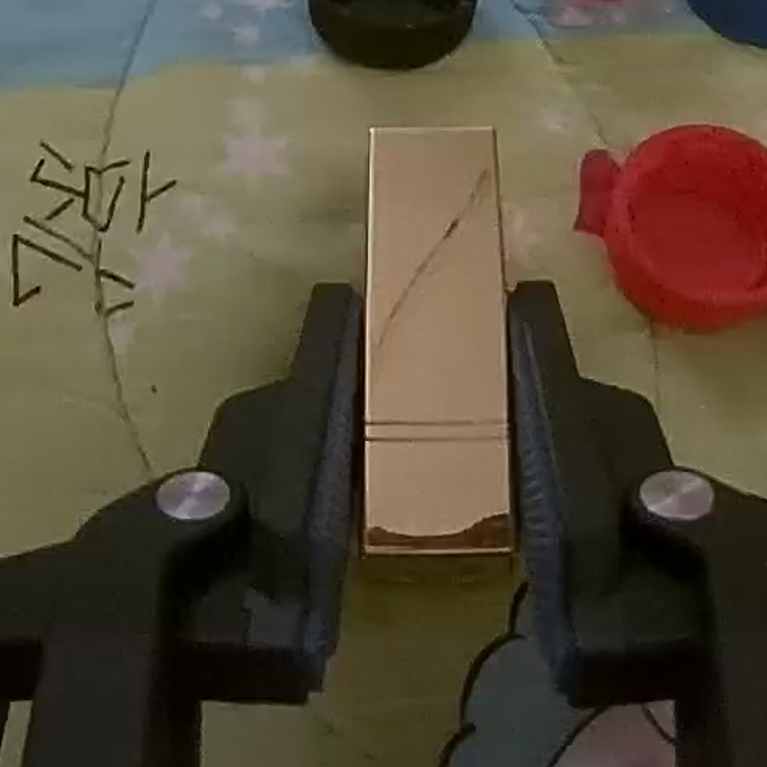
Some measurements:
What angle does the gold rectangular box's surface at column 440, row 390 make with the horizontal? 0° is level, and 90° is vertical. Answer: 6 degrees.
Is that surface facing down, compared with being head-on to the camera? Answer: No.
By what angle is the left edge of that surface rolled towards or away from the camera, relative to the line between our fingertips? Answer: 0 degrees.
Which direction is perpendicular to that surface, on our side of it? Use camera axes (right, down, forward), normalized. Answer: (-0.04, -0.31, -0.95)
